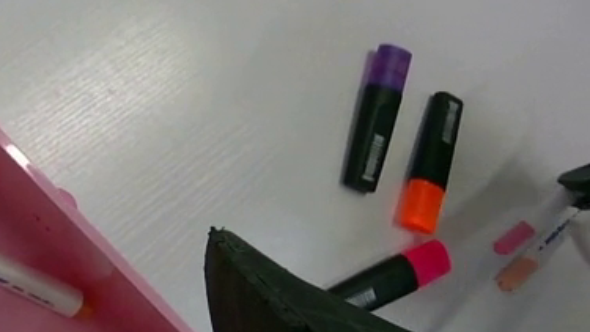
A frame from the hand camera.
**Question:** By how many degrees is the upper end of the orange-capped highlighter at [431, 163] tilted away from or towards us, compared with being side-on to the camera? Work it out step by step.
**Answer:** Ends: upper [448, 92]; lower [414, 231]
Axis, lower to upper (right, down, forward): [0.26, -0.92, 0.31]
Result: Away by 21°

